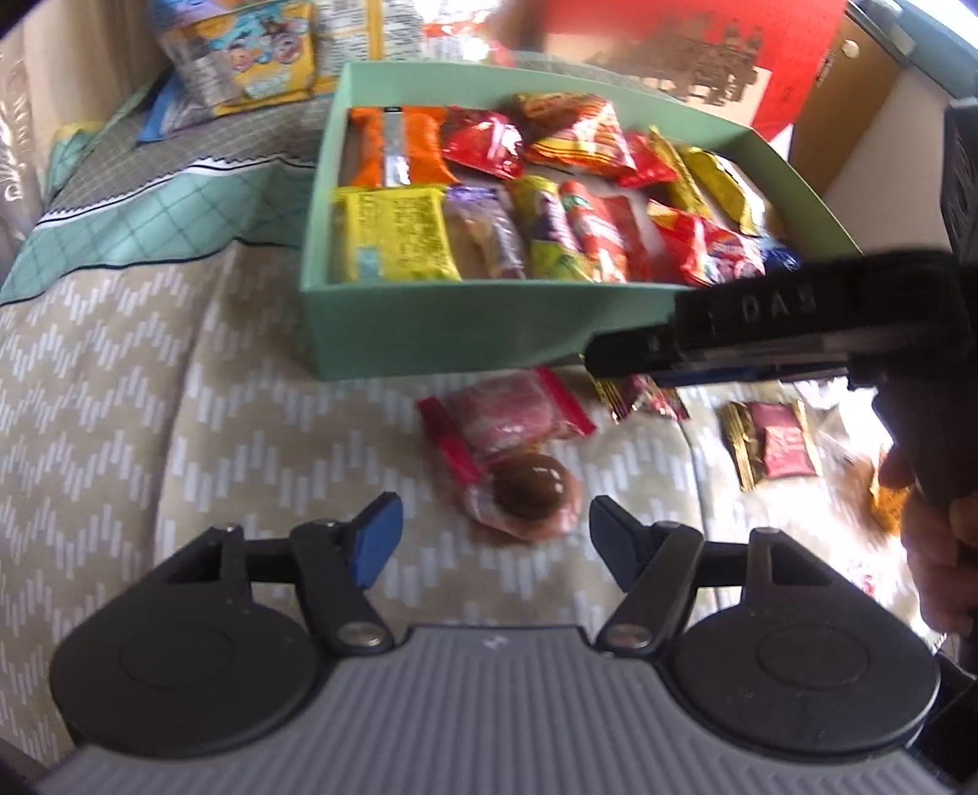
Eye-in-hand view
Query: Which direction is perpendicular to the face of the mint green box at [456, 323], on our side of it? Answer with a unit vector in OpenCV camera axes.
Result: (0.17, 0.87, -0.46)
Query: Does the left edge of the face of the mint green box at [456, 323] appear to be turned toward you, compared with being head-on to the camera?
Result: yes
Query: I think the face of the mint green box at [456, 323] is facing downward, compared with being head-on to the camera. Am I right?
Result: yes
